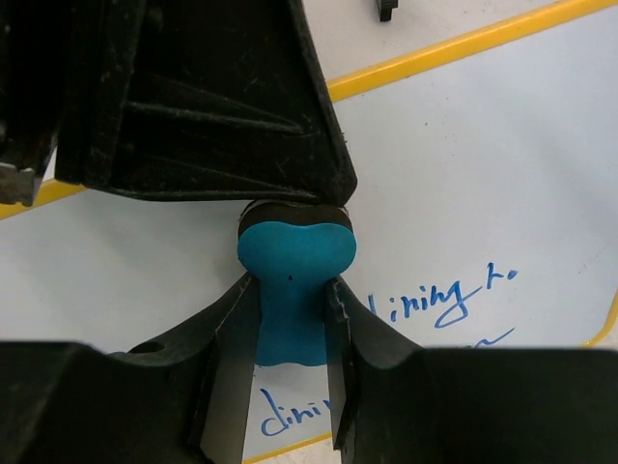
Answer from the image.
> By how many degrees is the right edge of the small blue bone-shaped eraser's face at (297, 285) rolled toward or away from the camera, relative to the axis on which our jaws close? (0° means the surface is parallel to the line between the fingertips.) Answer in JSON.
{"direction": "away", "degrees": 4}
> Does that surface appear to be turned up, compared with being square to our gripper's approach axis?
Yes.
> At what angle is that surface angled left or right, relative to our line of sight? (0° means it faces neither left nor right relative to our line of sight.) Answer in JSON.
{"direction": "right", "degrees": 3}
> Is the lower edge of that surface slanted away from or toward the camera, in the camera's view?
Away.
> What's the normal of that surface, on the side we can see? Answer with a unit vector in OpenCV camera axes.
[0.07, 0.53, -0.85]
